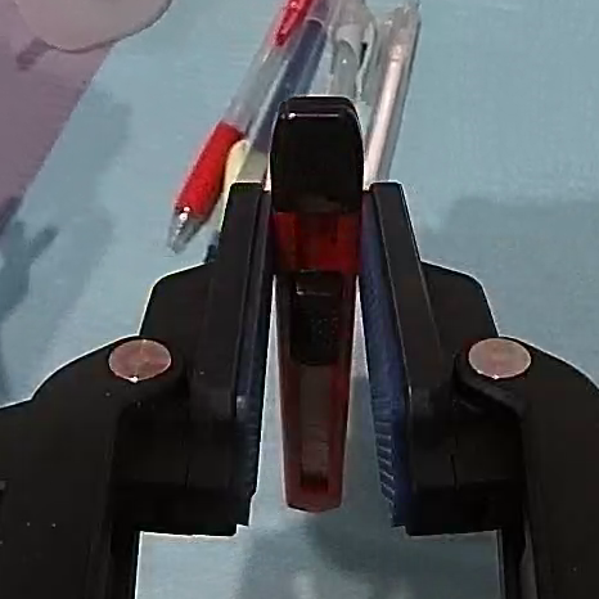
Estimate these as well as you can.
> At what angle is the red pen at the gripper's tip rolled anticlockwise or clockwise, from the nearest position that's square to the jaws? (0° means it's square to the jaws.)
0 deg
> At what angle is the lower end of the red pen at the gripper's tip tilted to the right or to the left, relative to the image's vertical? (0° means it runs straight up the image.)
0 deg
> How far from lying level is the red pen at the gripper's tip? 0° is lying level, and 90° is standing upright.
57 deg
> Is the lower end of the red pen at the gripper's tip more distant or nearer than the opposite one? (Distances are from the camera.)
More distant
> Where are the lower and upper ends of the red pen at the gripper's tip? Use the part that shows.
<316, 512> and <315, 96>
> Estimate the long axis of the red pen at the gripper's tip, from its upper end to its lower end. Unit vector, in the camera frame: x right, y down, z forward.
[0.01, 0.81, 0.59]
